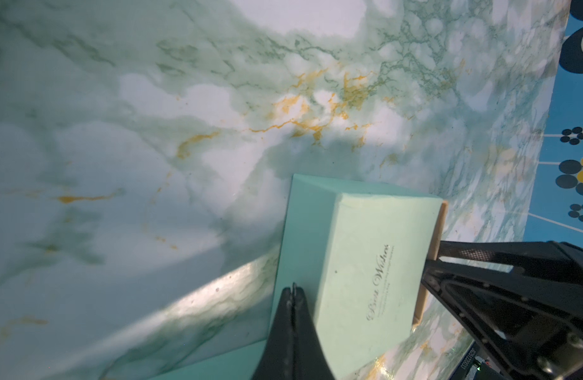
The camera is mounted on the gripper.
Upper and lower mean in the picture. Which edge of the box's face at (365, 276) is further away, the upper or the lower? lower
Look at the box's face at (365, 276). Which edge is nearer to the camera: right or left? left
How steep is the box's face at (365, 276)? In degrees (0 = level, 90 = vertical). 1 deg
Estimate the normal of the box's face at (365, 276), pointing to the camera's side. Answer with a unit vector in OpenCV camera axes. [0.54, 0.20, -0.82]
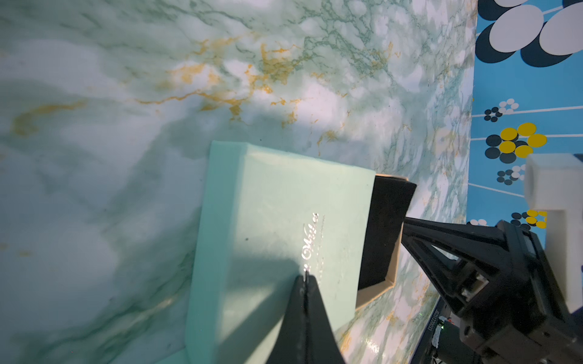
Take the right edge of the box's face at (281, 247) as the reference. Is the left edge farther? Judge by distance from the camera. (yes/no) no
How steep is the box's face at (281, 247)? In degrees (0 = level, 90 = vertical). 2 deg
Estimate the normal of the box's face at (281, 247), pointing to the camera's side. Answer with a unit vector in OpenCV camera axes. [0.61, 0.15, -0.78]
